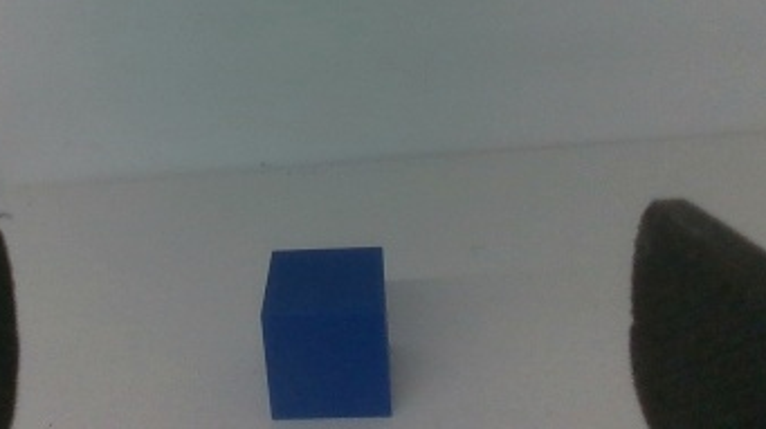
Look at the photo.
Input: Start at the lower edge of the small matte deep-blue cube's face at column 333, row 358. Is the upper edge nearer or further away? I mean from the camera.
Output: Nearer
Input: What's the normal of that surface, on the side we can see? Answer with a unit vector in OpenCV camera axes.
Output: (0.04, 0.47, -0.88)
